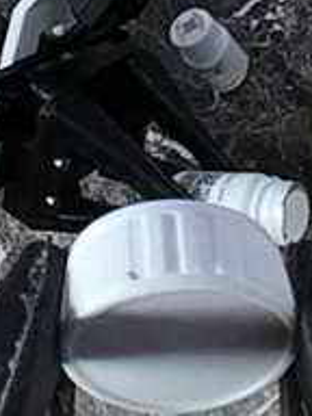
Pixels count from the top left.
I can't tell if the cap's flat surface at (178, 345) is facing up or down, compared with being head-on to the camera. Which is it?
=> down
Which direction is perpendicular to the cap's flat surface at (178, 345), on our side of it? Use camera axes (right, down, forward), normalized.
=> [0.04, 0.72, -0.70]
